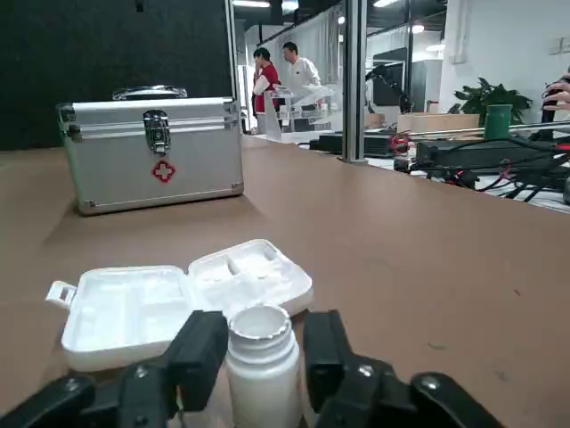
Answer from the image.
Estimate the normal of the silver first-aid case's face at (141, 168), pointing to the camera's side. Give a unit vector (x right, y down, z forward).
x=0.36, y=0.27, z=-0.89
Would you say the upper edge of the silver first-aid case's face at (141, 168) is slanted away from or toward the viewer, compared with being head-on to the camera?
Toward the viewer.
